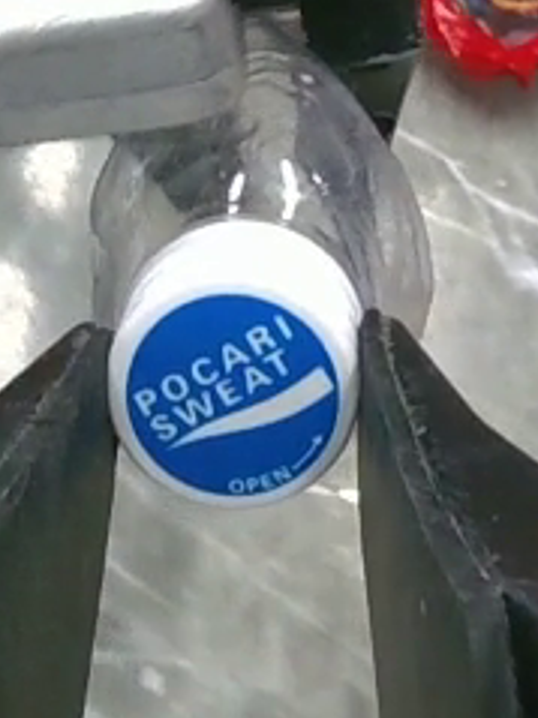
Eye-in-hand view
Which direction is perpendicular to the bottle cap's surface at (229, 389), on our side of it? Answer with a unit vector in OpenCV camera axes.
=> [-0.02, 0.33, -0.94]
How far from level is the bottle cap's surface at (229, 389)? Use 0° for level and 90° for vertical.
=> 36 degrees.
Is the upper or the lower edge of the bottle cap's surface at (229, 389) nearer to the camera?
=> Upper.
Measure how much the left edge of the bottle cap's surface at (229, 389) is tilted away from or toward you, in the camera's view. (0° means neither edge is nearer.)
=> 3 degrees away.
